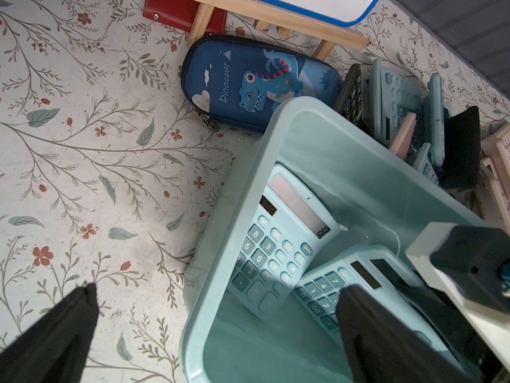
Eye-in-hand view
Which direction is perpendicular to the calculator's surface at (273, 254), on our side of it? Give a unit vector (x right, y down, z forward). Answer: [0.33, 0.10, -0.94]
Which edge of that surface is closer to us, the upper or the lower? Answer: upper
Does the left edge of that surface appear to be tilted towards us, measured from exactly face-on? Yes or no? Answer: yes
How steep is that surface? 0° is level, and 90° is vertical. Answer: 10°
